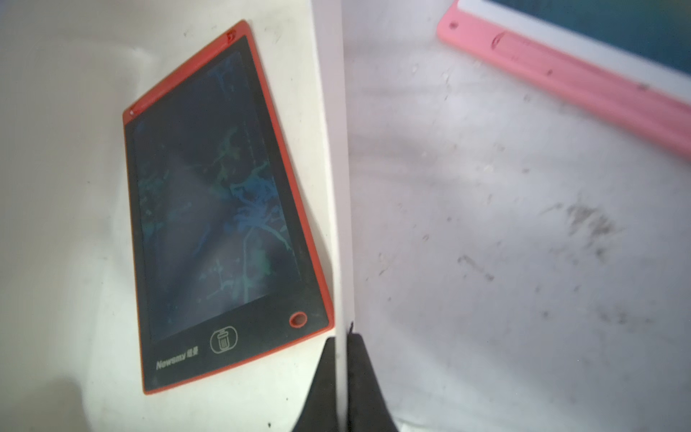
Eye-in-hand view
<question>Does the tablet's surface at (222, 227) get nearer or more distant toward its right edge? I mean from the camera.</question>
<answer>Nearer.</answer>
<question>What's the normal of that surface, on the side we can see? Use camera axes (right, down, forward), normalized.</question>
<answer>[-0.30, -0.10, -0.95]</answer>
